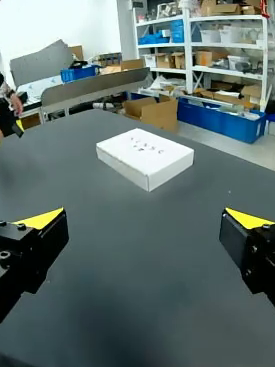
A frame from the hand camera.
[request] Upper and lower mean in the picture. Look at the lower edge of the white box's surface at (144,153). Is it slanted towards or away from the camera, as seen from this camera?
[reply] towards
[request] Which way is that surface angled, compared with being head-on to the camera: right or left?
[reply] left
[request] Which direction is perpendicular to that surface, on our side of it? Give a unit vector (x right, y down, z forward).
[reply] (-0.10, -0.79, -0.60)
